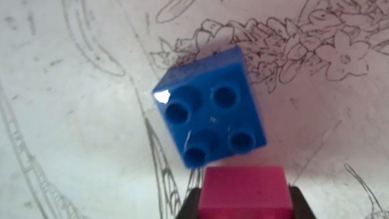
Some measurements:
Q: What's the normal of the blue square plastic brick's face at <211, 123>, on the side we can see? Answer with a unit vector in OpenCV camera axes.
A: x=-0.11, y=0.47, z=-0.87
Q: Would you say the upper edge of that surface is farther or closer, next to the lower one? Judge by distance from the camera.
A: closer
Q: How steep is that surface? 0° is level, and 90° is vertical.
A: 3 deg
